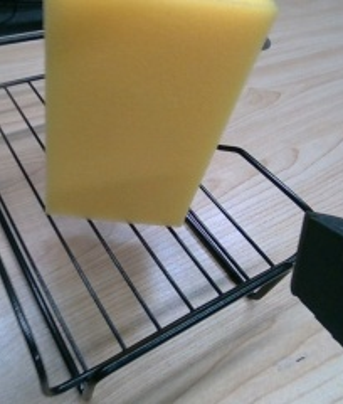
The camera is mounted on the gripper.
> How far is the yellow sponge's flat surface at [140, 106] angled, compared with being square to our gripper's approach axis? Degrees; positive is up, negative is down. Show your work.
Normal (right, down, forward): [0.10, 0.75, -0.66]
Fingers: [-0.22, -0.30, 0.93]
Result: -31
